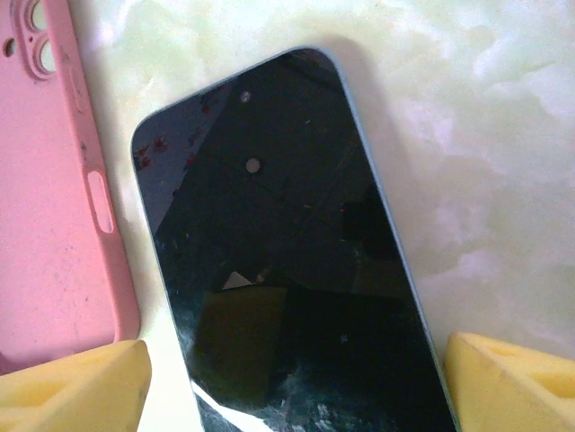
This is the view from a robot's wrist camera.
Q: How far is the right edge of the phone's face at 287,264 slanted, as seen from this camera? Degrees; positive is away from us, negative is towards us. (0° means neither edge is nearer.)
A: -17
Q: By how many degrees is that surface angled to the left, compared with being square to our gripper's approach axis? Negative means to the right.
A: 18
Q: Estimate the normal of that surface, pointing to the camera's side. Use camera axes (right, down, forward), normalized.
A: x=-0.29, y=-0.04, z=-0.95
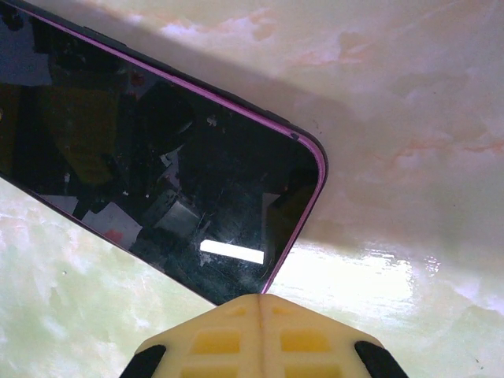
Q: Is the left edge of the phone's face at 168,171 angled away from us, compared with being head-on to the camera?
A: Yes
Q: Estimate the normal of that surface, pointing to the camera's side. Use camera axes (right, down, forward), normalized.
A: x=-0.29, y=0.27, z=-0.92
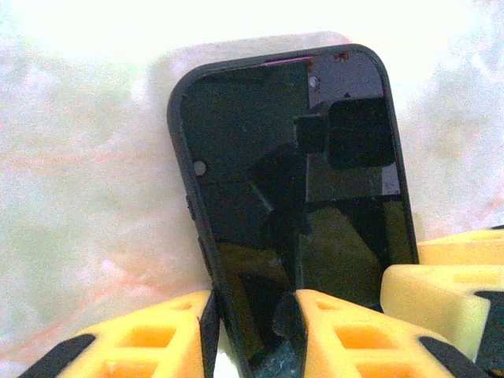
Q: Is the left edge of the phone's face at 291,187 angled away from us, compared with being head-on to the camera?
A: No
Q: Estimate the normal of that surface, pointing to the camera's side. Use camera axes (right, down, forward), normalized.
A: x=0.34, y=0.06, z=-0.94
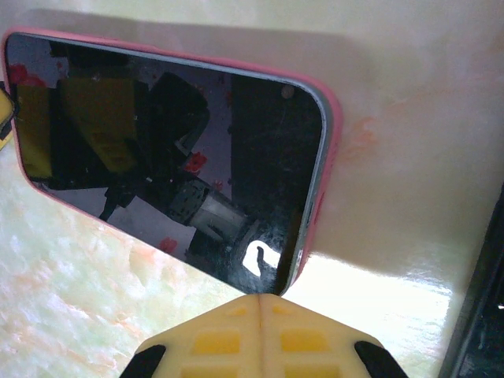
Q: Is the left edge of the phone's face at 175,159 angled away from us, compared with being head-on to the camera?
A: Yes
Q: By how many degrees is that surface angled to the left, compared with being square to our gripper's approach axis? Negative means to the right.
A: 24
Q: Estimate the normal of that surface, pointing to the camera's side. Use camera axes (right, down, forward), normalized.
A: x=-0.41, y=0.28, z=-0.87
